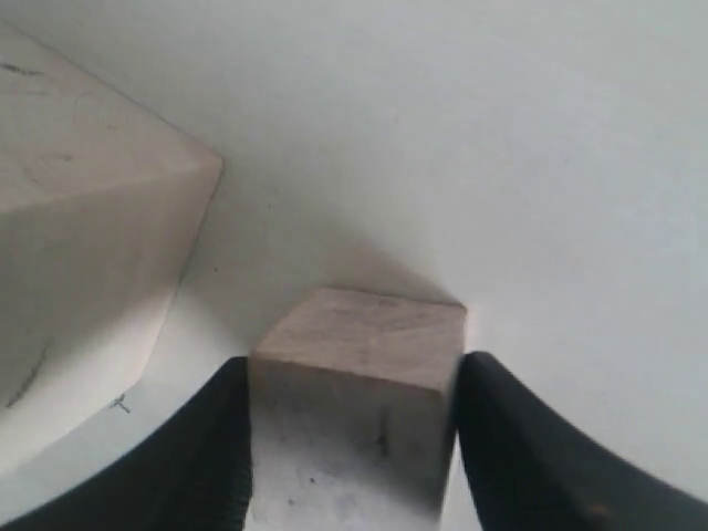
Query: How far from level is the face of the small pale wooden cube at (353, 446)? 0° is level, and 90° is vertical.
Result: 6 deg
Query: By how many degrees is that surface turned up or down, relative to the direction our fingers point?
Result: 1 deg up
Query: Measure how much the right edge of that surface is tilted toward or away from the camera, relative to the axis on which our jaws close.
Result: 14 deg toward
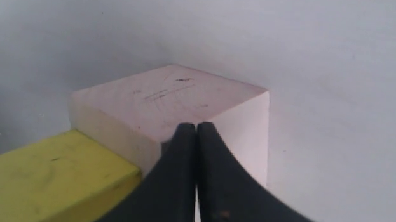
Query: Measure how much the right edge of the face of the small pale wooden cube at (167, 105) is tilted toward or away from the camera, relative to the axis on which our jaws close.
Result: 2 deg toward
